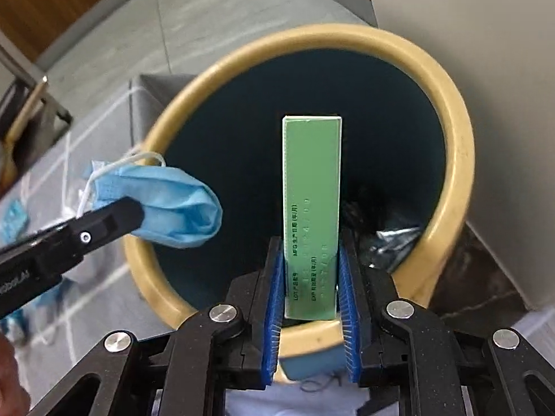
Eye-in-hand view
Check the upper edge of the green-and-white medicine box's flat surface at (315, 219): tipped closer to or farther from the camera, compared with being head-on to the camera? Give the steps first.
Normal (right, down, forward): x=-0.04, y=0.34, z=-0.94
Result: closer
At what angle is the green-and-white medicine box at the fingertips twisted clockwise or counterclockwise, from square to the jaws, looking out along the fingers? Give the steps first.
Ends: upper (308, 115); lower (314, 320)
Axis, lower to upper (right, down, forward): x=-0.05, y=-0.94, z=-0.34
Fingers: x=0.09, y=-0.38, z=0.92
Result: CCW by 2°
